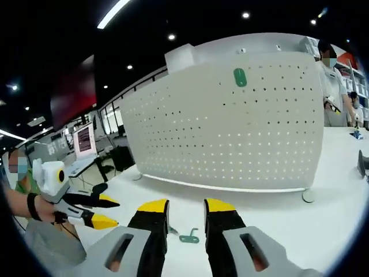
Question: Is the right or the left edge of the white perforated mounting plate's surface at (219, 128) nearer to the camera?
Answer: right

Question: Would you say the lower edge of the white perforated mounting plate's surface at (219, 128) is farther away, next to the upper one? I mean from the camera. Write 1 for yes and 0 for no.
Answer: 1

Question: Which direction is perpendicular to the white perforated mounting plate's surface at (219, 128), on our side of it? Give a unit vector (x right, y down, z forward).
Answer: (-0.50, 0.32, -0.81)

